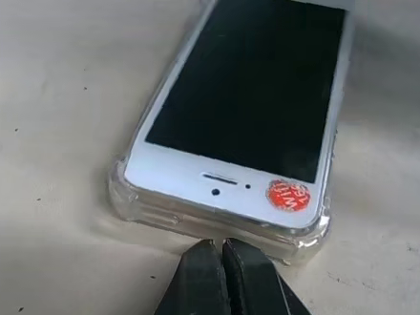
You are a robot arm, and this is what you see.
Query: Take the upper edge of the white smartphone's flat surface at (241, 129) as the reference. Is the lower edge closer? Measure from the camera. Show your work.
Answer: Normal (right, down, forward): x=0.11, y=-0.68, z=-0.72
Result: yes
